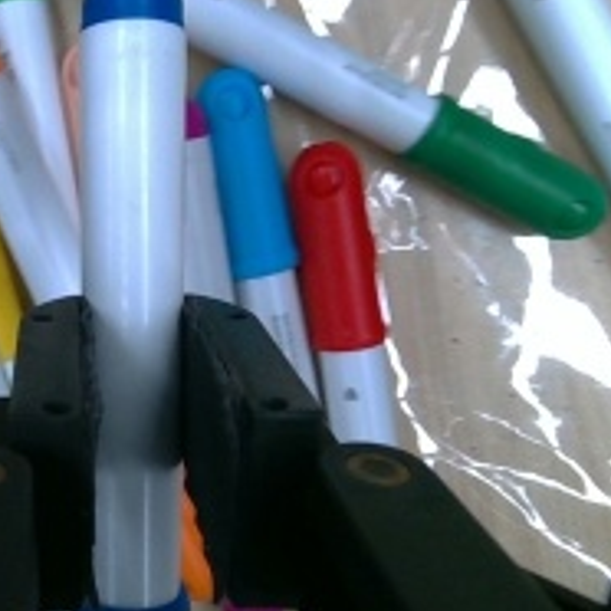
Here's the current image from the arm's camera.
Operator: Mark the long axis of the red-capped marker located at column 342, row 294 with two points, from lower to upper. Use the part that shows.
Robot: column 368, row 447 and column 317, row 144
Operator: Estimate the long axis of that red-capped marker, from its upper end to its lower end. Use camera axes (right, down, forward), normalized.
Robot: (0.16, 0.98, 0.09)
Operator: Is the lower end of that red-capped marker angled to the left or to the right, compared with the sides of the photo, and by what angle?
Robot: 10 degrees to the right.
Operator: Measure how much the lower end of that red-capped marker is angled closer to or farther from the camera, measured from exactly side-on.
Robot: 5 degrees farther from the camera.
